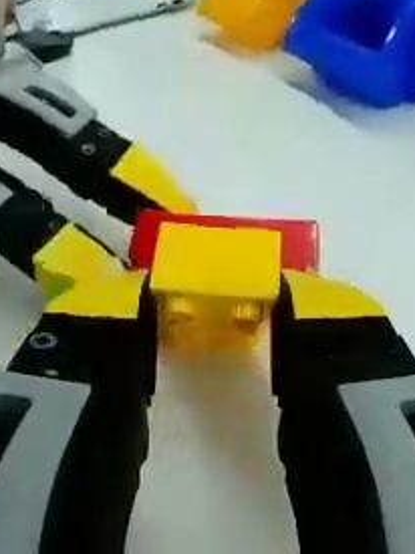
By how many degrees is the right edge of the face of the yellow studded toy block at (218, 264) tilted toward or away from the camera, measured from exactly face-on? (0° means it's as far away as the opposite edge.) away from the camera by 2°
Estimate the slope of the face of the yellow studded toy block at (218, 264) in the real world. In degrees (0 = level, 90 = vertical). 17°
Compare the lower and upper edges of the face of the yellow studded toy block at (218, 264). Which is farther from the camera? the upper edge
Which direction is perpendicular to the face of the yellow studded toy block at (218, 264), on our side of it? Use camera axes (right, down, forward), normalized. x=0.02, y=-0.41, z=-0.91
